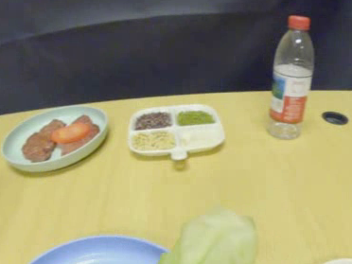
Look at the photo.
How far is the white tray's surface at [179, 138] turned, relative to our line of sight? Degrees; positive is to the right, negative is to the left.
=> -5
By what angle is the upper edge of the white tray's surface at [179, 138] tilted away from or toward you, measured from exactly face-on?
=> 58 deg away
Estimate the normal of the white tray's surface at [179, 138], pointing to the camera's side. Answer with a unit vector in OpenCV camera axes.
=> (-0.06, -0.86, -0.51)
